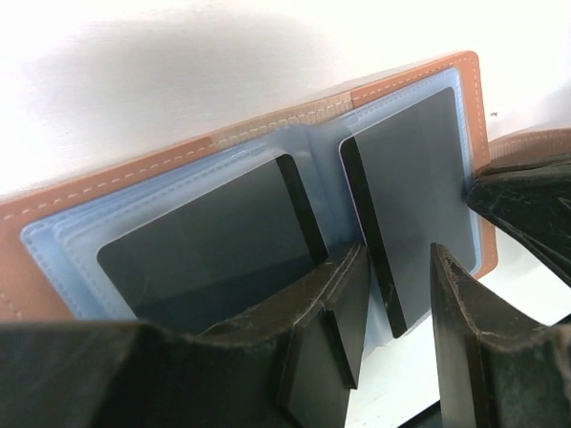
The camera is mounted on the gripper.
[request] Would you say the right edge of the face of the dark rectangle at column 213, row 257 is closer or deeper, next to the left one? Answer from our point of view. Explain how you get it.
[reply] Normal (right, down, forward): [0.35, 0.21, -0.91]
Result: deeper
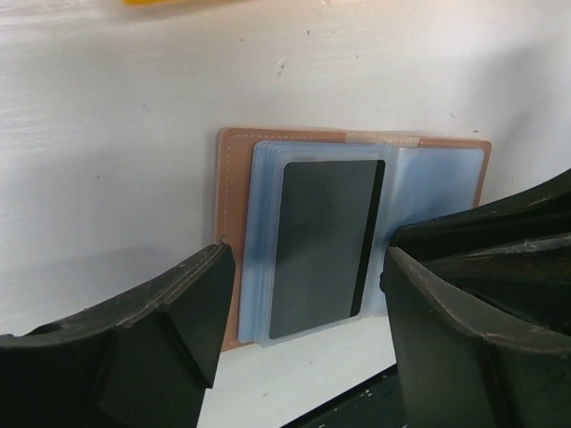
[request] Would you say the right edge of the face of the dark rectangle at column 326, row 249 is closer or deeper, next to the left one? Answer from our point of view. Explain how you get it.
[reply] Normal (right, down, forward): [0.41, 0.35, -0.84]
Result: deeper
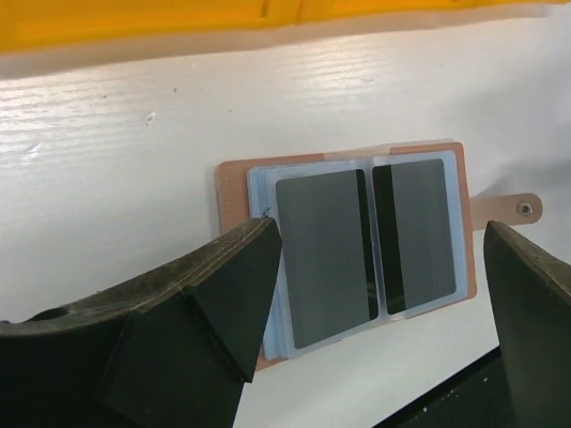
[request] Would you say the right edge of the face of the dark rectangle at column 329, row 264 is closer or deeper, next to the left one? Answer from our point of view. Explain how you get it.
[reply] Normal (right, down, forward): [0.43, 0.04, -0.90]
Result: deeper
